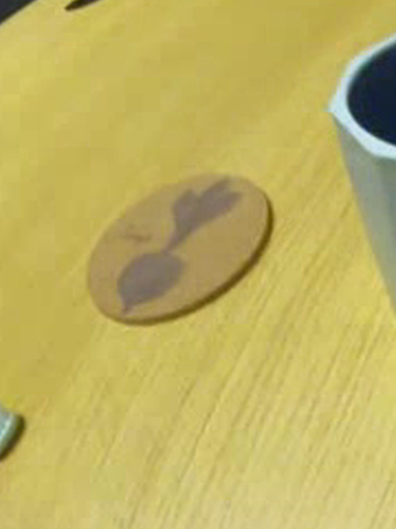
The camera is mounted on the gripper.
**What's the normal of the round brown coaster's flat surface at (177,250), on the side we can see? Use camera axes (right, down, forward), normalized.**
[-0.38, -0.66, -0.65]

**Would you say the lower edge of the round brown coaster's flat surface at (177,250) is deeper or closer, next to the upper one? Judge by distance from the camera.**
closer

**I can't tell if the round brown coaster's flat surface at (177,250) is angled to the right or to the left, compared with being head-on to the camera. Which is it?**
to the left

